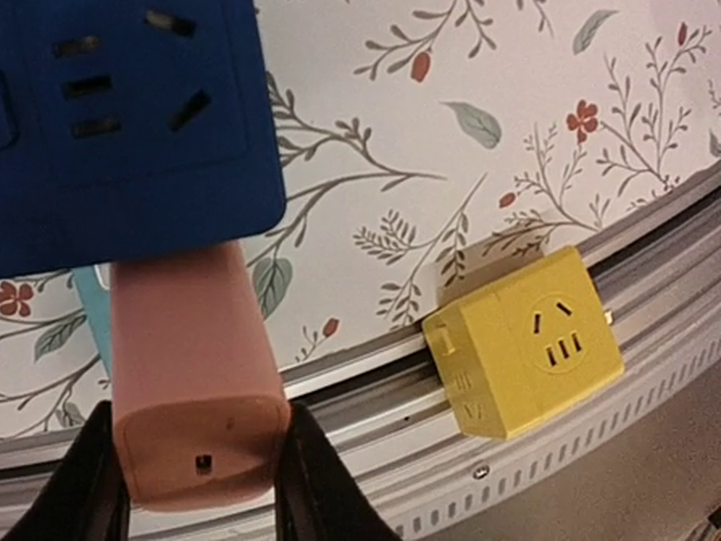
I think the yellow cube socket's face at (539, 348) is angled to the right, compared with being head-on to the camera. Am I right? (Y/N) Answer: Y
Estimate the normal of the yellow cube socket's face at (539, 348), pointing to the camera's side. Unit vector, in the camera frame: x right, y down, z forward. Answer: x=0.13, y=-0.21, z=-0.97
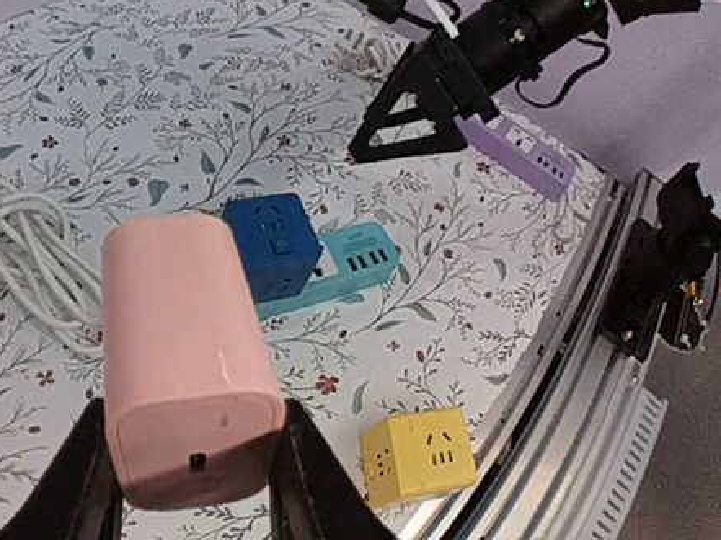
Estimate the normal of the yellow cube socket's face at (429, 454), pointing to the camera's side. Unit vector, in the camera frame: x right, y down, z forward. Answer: x=0.28, y=-0.53, z=-0.80
